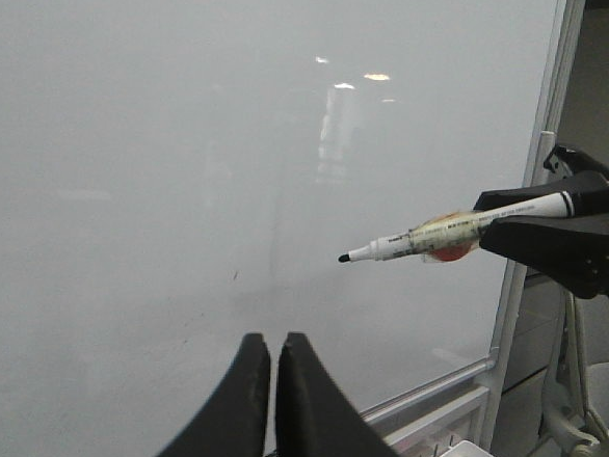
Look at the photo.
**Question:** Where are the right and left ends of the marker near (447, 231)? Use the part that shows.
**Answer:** (572, 194) and (340, 263)

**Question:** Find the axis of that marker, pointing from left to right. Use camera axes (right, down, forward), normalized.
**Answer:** (0.94, -0.30, -0.15)

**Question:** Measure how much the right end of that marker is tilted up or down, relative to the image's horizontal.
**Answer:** up by 17 degrees

